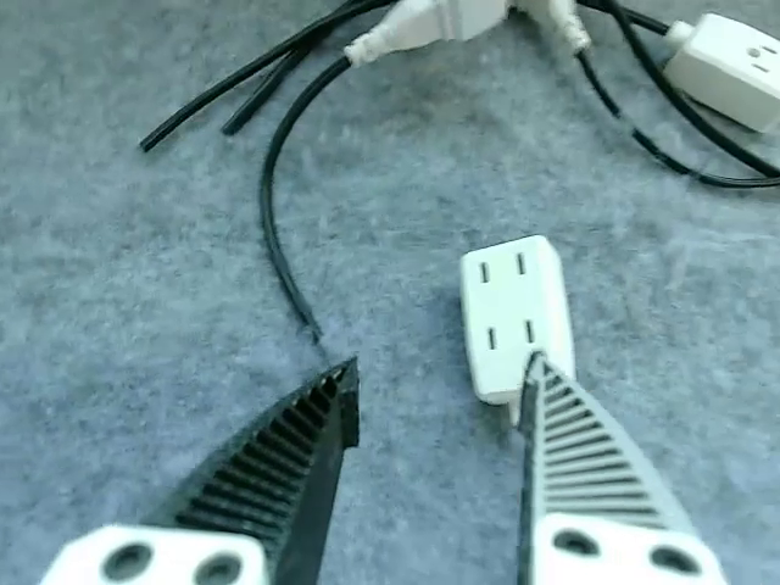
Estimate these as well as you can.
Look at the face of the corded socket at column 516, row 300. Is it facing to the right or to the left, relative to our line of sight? left
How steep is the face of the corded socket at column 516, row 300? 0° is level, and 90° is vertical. 25°
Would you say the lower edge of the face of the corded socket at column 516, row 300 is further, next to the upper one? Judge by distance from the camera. no
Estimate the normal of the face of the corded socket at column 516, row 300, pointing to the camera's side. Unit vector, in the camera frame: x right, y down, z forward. x=-0.41, y=-0.26, z=-0.88
